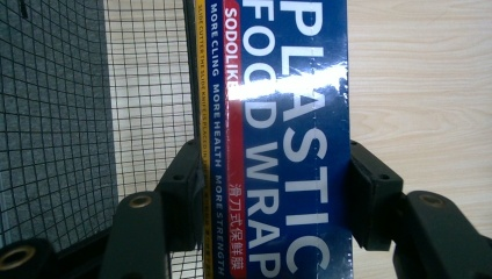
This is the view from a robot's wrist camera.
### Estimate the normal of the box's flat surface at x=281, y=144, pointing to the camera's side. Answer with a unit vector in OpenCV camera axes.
[0.13, 0.02, -0.99]

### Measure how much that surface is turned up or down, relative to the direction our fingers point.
up by 18°

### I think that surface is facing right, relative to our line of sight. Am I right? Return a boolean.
true

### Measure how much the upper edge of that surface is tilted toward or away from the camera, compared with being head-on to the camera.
toward by 2°

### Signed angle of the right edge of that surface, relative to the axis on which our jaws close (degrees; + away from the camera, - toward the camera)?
7

